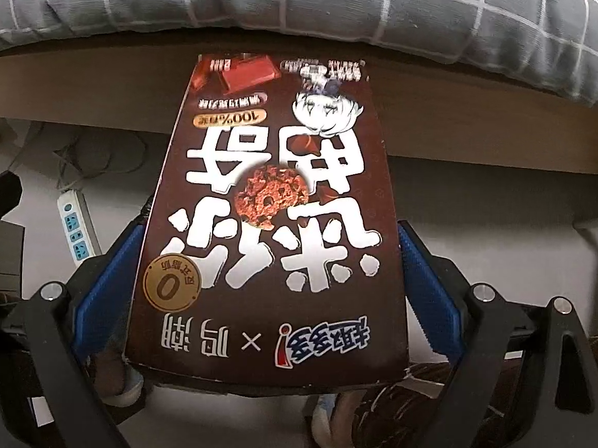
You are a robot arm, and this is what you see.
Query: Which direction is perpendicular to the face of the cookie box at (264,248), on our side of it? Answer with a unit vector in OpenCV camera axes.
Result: (0.06, -0.40, -0.91)
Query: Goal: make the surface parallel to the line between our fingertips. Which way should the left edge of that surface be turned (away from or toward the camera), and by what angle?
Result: turn it 1° toward the camera
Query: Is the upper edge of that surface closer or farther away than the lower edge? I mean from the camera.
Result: farther away
